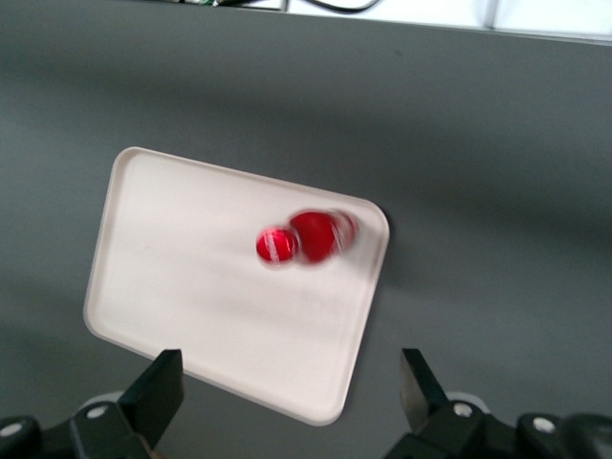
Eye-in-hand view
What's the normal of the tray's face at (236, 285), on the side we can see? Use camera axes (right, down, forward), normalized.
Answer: x=-0.25, y=0.01, z=-0.97
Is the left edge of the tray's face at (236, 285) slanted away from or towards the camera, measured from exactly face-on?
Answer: Away.
